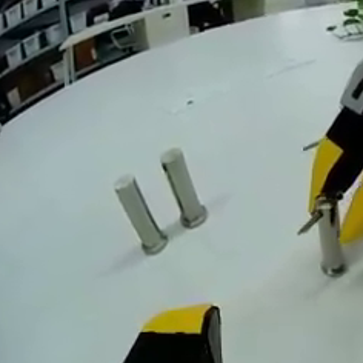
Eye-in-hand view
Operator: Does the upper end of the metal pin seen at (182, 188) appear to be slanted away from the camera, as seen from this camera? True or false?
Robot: false
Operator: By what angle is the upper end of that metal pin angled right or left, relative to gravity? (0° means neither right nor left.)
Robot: 0°
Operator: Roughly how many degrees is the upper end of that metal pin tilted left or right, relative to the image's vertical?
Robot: left by 21°
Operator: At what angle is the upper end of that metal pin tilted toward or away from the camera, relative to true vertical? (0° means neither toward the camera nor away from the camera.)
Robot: away from the camera by 1°
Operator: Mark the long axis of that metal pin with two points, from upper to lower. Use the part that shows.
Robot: (169, 150) and (198, 225)
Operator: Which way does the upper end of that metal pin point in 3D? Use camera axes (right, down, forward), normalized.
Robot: x=-0.33, y=-0.79, z=-0.52
